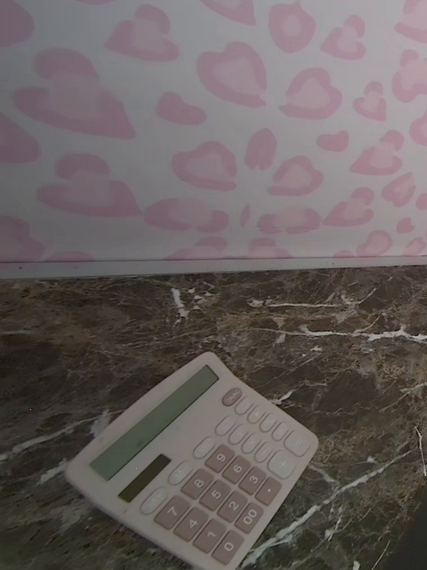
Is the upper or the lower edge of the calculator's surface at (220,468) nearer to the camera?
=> lower
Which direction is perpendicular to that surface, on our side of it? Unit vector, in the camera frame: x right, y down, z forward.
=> [0.19, -0.54, -0.82]
